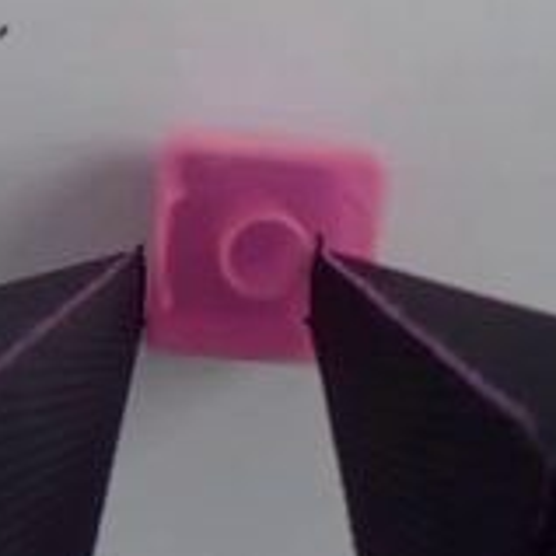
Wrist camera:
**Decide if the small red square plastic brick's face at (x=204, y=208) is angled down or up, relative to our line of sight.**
down

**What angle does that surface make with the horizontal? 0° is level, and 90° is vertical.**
4 deg

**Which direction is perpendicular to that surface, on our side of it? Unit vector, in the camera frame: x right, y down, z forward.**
x=0.07, y=0.33, z=-0.94

